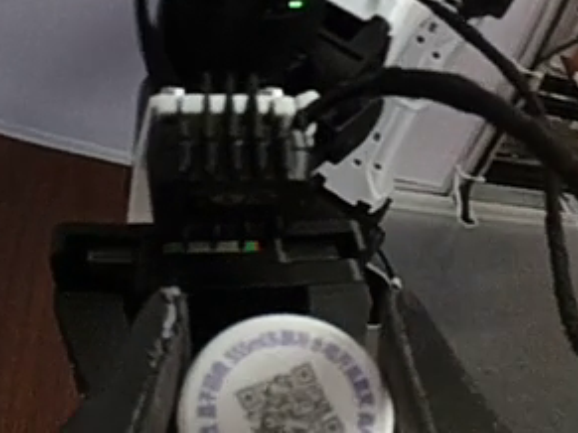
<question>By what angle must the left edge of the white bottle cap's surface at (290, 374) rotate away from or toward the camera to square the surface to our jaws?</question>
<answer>turn it away from the camera by 5°</answer>
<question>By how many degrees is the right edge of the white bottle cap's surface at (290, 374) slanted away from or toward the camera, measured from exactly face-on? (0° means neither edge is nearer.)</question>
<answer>away from the camera by 6°</answer>
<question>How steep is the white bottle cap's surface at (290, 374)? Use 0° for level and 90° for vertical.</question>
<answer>38°</answer>
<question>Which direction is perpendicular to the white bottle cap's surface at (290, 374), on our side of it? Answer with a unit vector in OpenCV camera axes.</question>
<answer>(0.11, -0.20, -0.97)</answer>
